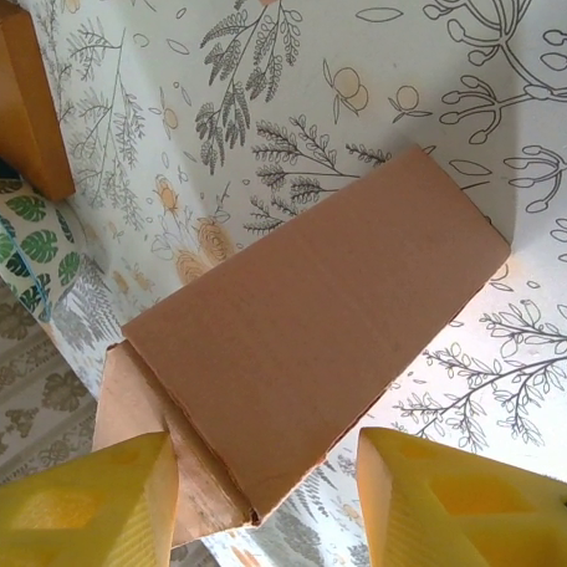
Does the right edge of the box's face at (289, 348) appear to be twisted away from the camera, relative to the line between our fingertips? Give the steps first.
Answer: Normal (right, down, forward): x=0.32, y=-0.41, z=-0.85
Line between the fingertips: x=1.00, y=-0.02, z=0.04
Result: Yes.
